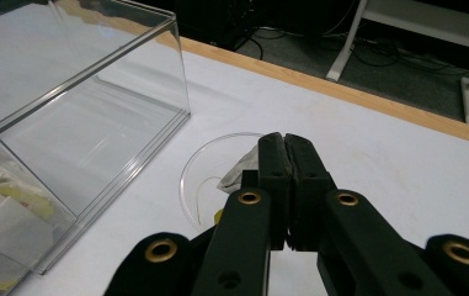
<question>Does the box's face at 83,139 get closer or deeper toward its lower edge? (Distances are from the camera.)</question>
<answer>deeper</answer>
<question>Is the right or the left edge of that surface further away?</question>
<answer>right</answer>
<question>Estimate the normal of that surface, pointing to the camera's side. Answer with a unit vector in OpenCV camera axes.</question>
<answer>x=0.88, y=0.40, z=-0.25</answer>
